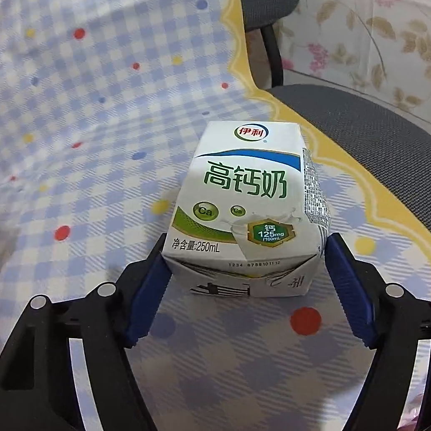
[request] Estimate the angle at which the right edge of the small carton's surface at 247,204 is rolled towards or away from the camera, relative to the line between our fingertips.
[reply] away by 1 degree
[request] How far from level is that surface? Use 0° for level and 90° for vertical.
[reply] 5 degrees
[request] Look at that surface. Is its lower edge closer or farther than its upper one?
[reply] closer
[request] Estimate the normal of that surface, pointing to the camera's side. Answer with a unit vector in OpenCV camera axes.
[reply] x=-0.08, y=-0.62, z=-0.78
